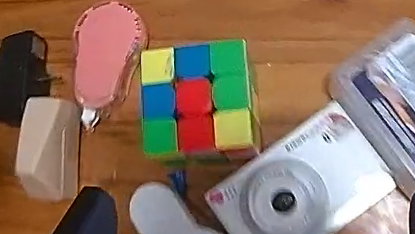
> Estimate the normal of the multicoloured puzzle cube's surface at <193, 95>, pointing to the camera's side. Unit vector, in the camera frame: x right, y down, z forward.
x=-0.21, y=-0.20, z=-0.96
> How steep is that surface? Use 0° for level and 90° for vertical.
0 degrees.
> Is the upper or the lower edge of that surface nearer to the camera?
Lower.
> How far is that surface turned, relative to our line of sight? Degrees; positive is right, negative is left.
-14
